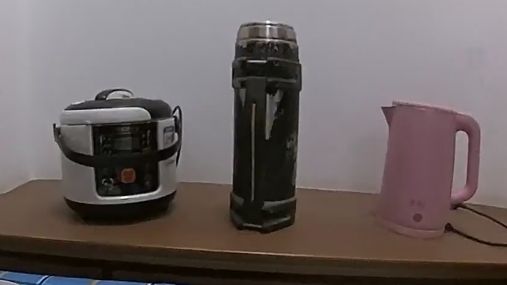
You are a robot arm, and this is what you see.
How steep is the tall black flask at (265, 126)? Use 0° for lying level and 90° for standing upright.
88°.
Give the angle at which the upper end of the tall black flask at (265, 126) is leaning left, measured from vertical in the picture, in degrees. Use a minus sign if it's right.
-1
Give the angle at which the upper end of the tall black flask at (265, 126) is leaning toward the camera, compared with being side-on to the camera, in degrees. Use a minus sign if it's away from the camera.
3
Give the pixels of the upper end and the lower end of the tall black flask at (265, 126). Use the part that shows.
(264, 21) and (260, 231)
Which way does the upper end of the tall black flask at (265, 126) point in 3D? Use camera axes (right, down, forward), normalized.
(0.03, -1.00, -0.09)
